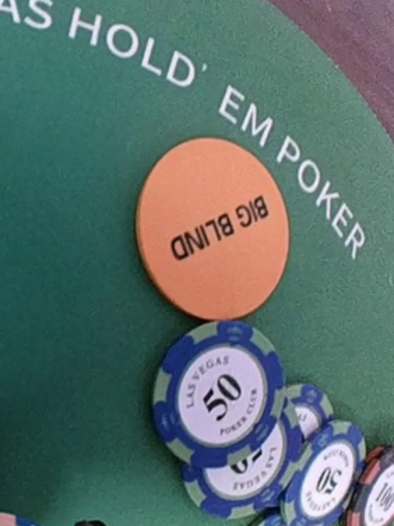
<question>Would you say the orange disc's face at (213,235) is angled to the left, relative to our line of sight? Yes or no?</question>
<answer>No</answer>
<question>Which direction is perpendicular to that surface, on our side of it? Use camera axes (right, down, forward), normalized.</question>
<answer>[0.51, -0.04, -0.86]</answer>
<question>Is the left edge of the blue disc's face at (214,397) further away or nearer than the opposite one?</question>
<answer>Nearer</answer>
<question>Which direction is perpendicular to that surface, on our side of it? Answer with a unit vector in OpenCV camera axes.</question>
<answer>[0.38, -0.12, -0.92]</answer>
